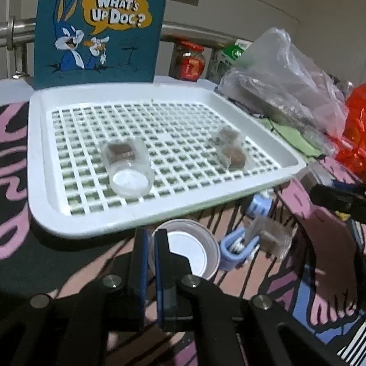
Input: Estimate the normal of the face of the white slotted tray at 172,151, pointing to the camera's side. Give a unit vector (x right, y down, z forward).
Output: x=0.24, y=-0.74, z=-0.63
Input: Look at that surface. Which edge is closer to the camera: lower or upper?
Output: lower
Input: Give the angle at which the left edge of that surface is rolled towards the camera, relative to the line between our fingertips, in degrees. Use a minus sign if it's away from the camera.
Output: 8
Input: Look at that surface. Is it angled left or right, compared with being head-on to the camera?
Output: right
